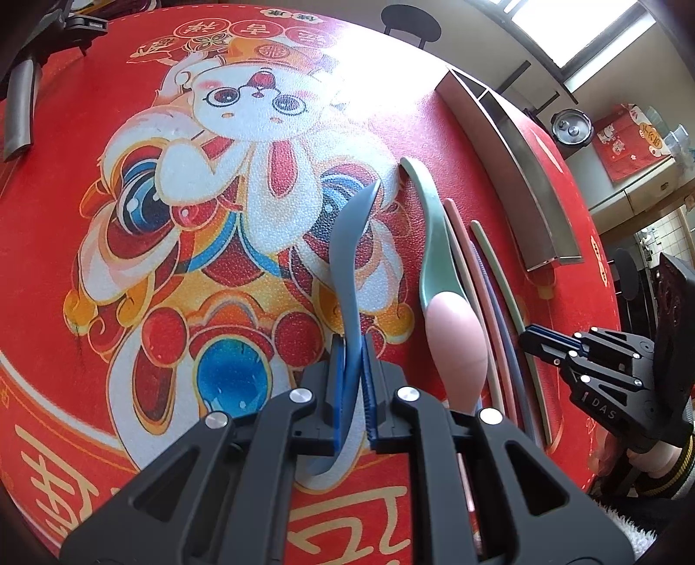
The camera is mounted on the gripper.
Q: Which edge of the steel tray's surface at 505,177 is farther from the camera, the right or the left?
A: left
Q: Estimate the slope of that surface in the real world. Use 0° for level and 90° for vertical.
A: 82°
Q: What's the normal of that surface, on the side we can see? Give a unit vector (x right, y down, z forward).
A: x=-0.95, y=0.13, z=-0.28
